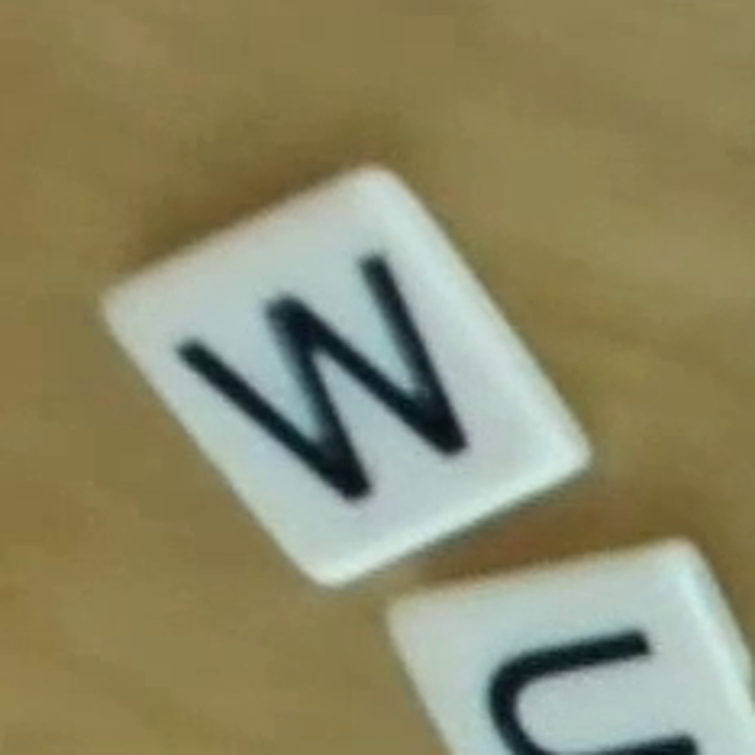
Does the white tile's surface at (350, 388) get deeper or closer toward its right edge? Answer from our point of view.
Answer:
Closer.
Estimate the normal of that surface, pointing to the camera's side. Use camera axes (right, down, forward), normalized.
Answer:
(-0.40, 0.18, -0.90)
